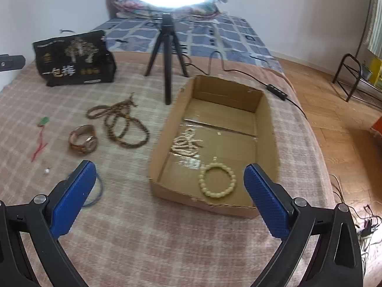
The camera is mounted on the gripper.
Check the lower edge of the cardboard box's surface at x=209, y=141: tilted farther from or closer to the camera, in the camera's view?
Closer to the camera.

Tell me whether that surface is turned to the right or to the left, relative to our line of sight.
To the right.

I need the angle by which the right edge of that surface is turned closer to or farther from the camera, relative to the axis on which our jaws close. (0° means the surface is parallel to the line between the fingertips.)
Farther from the camera by 2 degrees.

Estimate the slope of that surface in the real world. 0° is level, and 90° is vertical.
1 degree.

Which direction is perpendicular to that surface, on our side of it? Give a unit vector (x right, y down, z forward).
(0.12, -0.61, -0.78)

